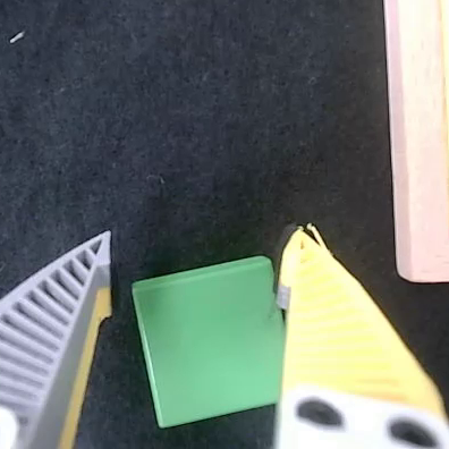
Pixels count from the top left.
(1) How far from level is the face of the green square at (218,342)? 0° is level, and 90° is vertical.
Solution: 4°
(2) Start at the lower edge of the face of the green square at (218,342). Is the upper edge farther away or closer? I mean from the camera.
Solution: Closer
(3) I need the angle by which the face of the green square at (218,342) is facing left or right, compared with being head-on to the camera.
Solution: Right by 3°
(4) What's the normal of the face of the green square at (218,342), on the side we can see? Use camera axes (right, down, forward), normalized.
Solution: [0.07, 0.09, -0.99]
